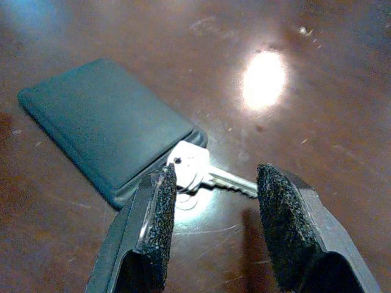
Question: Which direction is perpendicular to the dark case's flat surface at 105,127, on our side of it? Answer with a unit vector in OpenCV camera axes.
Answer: [0.11, -0.61, -0.78]

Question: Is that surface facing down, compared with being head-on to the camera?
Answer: no

